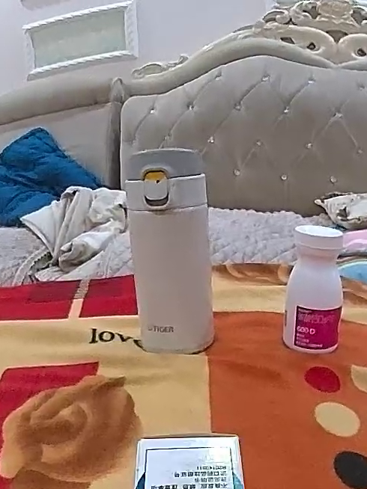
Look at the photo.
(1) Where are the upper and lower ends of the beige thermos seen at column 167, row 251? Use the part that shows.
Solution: column 157, row 150 and column 178, row 355
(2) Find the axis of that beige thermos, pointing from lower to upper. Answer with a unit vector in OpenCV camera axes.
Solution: [-0.08, -0.96, -0.27]
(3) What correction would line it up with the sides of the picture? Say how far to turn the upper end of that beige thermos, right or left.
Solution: Turn it 6° right.
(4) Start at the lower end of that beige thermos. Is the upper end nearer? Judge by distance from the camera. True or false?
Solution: True.
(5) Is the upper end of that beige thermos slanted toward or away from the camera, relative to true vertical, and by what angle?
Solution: 1° toward the camera.
